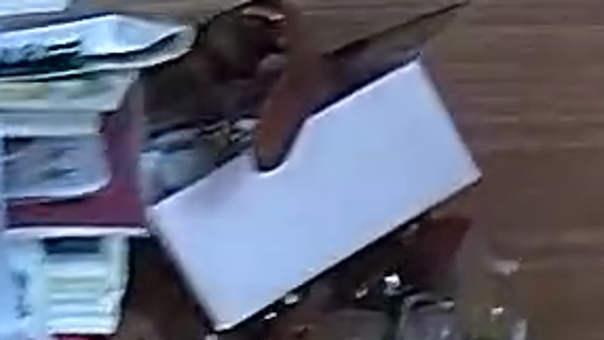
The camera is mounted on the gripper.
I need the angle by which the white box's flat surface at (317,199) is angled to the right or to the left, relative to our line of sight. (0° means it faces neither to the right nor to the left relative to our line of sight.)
Right by 13°

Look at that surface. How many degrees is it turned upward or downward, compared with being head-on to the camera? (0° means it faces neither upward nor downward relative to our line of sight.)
Down by 8°

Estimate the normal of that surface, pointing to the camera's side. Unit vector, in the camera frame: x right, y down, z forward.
(0.21, 0.11, -0.97)

